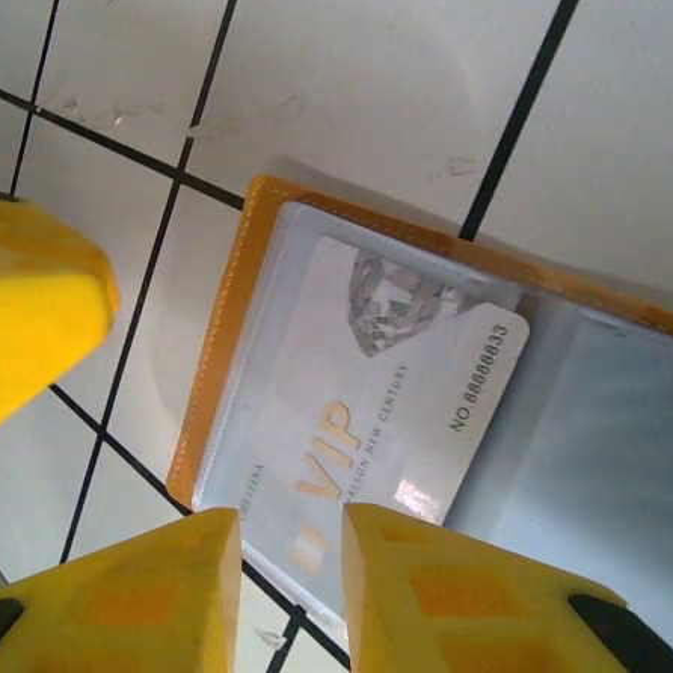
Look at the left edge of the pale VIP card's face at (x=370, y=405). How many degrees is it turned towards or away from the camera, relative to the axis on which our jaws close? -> Away from the camera by 36°
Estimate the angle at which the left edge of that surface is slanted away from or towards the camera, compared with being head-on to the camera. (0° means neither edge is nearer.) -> Away from the camera by 28°
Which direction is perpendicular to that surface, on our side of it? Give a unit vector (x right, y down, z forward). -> (-0.51, 0.02, -0.86)
